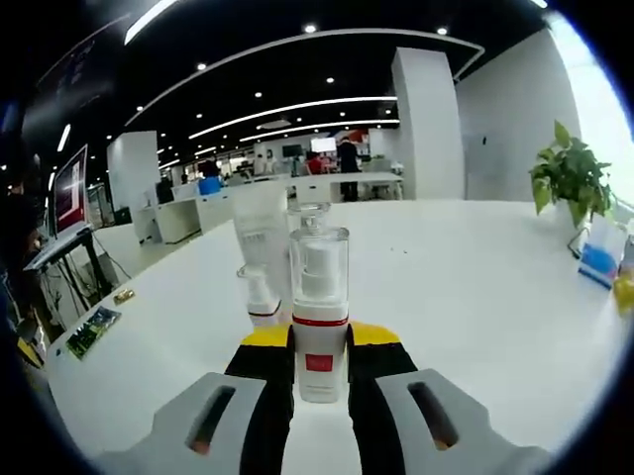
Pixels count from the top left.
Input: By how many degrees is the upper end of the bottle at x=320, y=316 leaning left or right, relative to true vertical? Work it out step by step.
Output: Ends: upper x=321, y=228; lower x=320, y=402
Axis, lower to upper (right, down, forward): [0.00, -0.98, -0.20]
Up: [-0.11, -0.93, -0.34]
Result: right by 7 degrees
